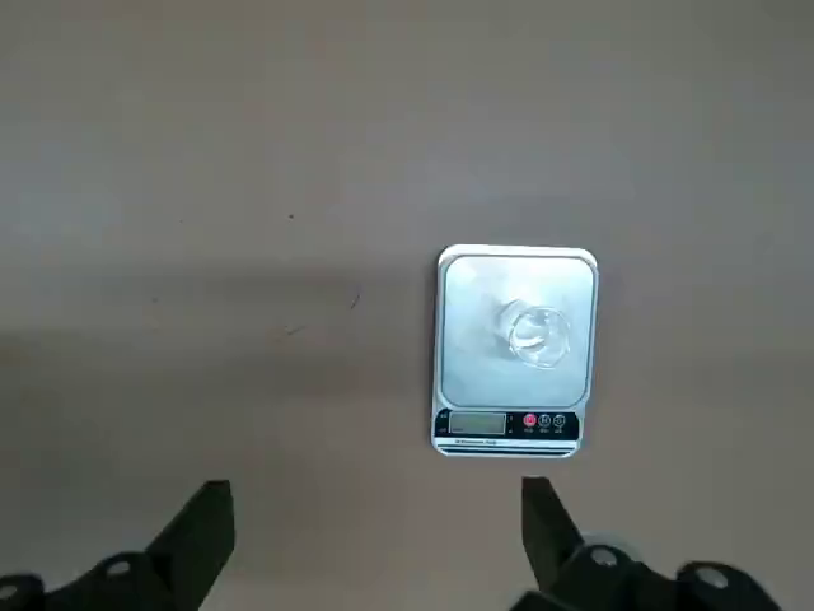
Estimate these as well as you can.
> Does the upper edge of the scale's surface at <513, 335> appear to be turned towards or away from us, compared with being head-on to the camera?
towards us
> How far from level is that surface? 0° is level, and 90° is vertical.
1 deg
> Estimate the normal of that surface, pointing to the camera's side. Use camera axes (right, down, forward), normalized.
(0.01, 0.16, -0.99)
